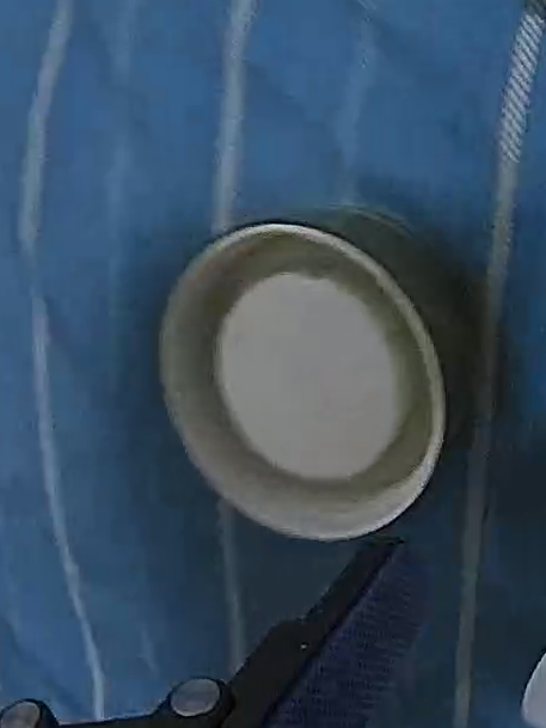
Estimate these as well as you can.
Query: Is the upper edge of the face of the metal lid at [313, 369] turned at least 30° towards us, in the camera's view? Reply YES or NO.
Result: NO
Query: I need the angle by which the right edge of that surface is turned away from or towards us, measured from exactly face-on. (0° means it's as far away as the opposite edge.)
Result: towards by 26°
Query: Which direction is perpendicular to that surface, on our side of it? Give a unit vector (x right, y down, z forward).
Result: x=-0.47, y=0.28, z=-0.84
